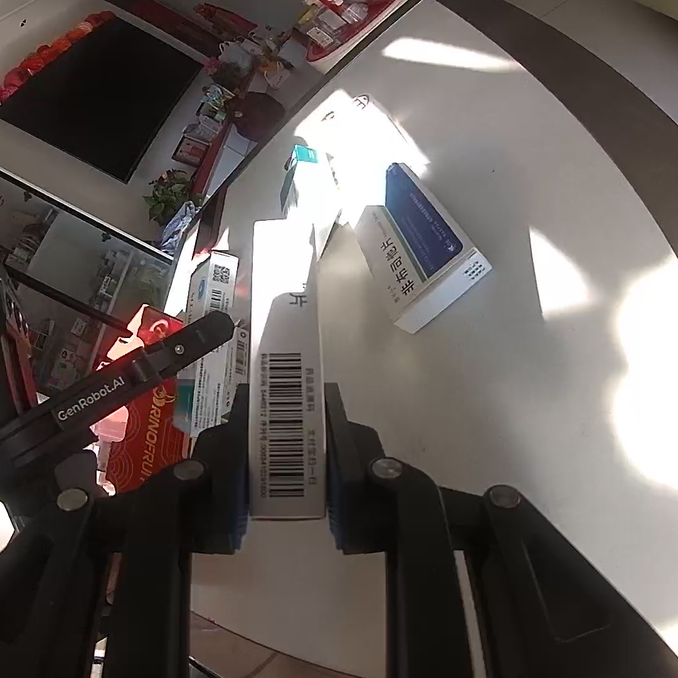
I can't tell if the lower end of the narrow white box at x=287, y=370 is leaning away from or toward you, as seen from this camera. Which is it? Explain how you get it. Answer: Ends: lower x=292, y=519; upper x=282, y=220
Axis, upper to lower (right, down, forward): [0.09, 0.93, -0.36]
Result: toward me
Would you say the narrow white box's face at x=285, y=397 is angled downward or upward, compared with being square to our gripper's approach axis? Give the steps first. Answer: Normal (right, down, forward): [0.08, -0.36, -0.93]
Fingers: [-0.13, -0.36, 0.92]
Result: upward
